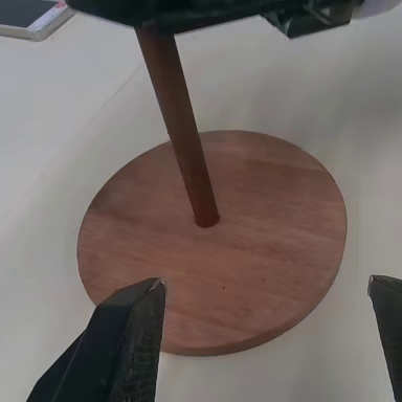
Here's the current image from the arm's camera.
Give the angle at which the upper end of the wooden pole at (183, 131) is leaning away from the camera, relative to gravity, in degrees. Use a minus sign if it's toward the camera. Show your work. Ends: upper (154, 24); lower (209, 226)
Axis, lower to upper (right, down, forward): (-0.17, -0.61, -0.77)
Up: (-0.20, -0.67, -0.72)
Result: -5
